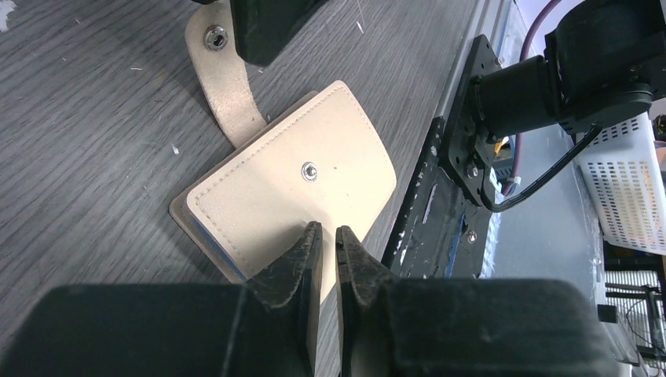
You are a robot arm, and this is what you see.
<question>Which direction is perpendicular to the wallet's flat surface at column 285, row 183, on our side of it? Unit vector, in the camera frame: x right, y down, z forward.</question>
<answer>(0.66, -0.14, -0.74)</answer>
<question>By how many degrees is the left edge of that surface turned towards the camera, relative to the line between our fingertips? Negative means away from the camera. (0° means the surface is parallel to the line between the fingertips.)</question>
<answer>41</answer>
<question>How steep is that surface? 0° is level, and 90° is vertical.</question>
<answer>3°.</answer>
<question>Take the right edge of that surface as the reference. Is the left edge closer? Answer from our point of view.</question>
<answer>Yes.</answer>
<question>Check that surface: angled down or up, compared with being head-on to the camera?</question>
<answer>Up.</answer>
